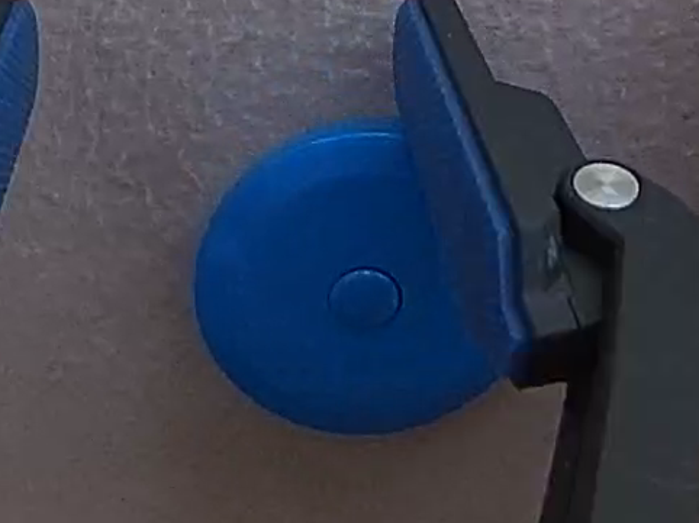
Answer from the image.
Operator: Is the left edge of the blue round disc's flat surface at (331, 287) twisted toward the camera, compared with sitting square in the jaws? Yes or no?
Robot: No.
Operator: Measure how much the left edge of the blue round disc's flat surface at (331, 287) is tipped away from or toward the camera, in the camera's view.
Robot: 7 degrees away.
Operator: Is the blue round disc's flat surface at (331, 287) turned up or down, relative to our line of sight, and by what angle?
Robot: 17 degrees down.
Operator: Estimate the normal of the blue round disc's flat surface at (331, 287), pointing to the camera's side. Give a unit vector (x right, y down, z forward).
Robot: x=-0.10, y=0.27, z=-0.96
